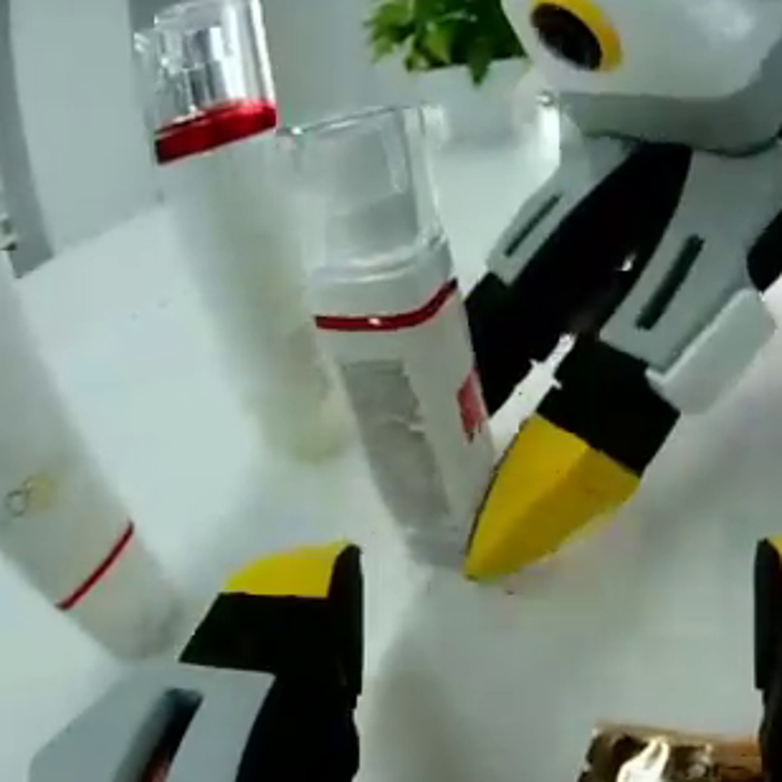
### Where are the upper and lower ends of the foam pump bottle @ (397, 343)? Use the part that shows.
(350, 114) and (464, 567)

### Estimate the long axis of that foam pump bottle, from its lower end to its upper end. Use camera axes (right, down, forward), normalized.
(-0.24, -0.84, -0.48)

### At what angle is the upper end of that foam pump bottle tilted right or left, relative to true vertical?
0°

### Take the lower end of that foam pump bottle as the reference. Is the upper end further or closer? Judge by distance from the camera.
Closer

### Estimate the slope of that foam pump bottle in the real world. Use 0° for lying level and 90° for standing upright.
86°

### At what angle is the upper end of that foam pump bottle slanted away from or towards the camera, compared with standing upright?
Away from the camera by 4°

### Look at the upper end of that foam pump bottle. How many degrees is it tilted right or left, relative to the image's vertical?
Left by 14°

